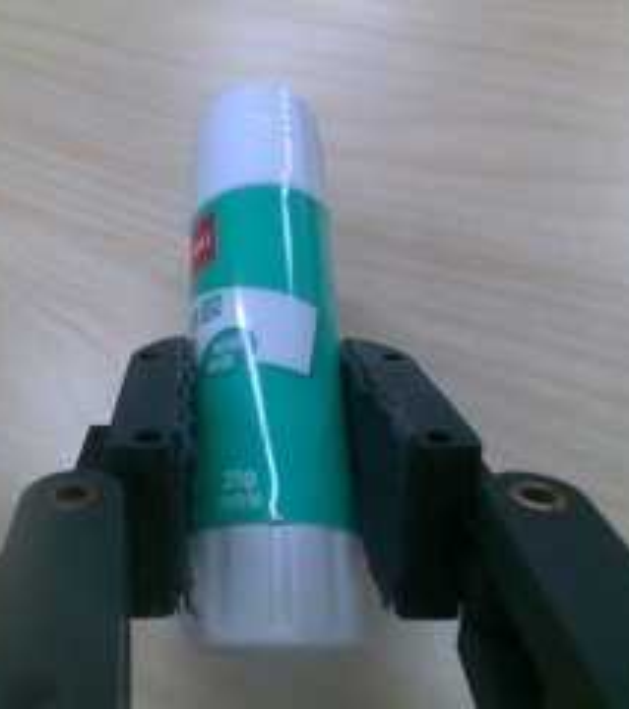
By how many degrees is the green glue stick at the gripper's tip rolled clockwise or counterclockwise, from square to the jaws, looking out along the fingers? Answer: 0°
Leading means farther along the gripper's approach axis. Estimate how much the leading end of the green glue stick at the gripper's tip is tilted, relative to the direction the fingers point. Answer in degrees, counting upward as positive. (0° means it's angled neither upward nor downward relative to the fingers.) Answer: 46
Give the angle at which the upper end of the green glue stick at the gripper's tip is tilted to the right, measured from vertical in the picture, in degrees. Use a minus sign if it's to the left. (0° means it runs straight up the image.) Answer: -3
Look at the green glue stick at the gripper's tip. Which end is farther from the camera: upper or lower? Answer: the upper end
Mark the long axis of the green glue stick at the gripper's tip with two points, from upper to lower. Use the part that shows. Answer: (252, 86) and (278, 649)
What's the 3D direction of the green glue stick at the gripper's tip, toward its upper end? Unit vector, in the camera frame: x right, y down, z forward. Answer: (-0.08, -0.89, 0.45)
